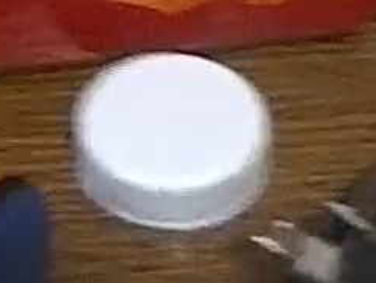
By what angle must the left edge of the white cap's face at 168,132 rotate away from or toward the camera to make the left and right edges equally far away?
0 degrees
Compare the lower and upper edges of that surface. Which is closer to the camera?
lower
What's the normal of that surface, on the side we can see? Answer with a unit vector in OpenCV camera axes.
(0.02, -0.62, -0.79)
